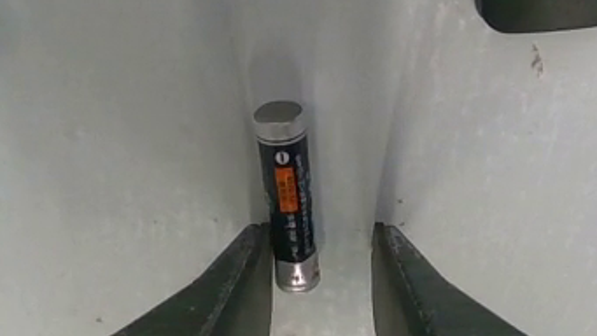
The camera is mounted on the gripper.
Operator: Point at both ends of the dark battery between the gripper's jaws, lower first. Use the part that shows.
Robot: [299, 292] and [280, 100]
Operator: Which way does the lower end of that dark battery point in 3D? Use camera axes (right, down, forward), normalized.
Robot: x=0.07, y=0.85, z=0.53
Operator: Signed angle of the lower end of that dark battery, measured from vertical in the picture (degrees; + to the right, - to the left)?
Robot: 6
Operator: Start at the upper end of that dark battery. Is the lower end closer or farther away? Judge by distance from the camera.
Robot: farther away
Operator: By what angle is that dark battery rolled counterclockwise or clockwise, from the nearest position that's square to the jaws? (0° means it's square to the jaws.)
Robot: counterclockwise by 3°
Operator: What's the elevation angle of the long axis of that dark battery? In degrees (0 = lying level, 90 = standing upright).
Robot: 0°
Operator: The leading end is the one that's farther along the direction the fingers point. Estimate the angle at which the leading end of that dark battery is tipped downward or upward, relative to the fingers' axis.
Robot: upward by 71°
